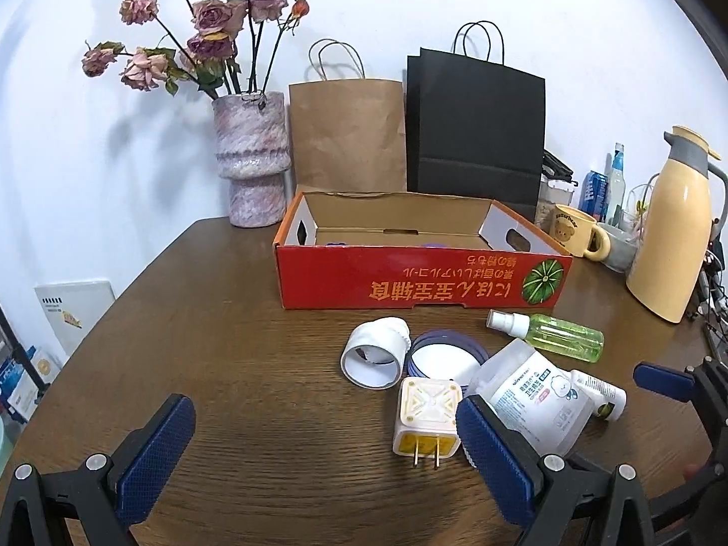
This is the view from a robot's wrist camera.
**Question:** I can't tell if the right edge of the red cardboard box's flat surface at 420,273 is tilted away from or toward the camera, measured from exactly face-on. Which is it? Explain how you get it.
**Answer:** Normal (right, down, forward): x=0.08, y=0.52, z=-0.85
Result: away

